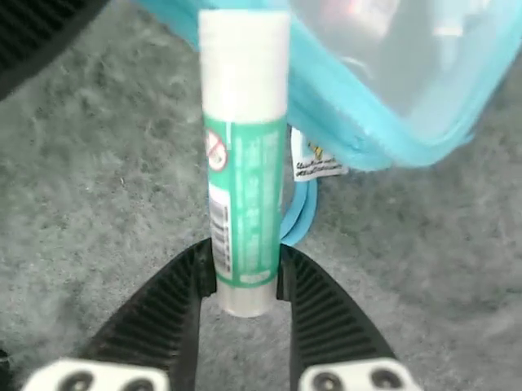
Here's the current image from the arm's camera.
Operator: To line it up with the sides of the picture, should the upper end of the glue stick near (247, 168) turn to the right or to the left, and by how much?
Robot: 0°
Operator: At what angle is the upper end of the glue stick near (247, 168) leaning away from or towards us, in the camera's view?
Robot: Towards by 26°
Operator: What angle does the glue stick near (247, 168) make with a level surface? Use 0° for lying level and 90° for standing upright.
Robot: 12°
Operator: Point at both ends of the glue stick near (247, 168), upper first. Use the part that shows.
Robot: (247, 10) and (246, 317)
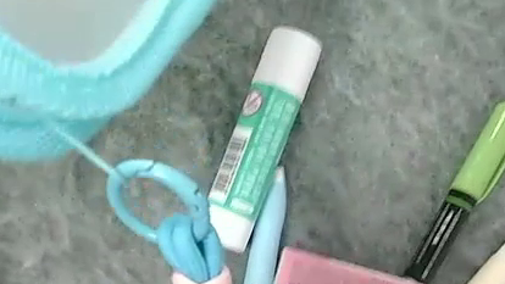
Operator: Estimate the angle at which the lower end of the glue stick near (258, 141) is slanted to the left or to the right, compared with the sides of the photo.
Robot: Left by 21°
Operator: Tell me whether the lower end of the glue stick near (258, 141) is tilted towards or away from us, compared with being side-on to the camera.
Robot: Towards
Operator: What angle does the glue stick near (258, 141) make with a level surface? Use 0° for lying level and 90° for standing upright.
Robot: 3°
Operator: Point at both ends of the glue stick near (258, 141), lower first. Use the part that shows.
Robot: (218, 245) and (300, 30)
